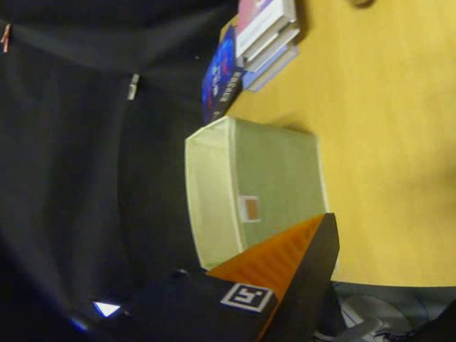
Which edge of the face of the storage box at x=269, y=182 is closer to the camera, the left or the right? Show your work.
Normal (right, down, forward): [0.45, -0.15, -0.88]
Result: left
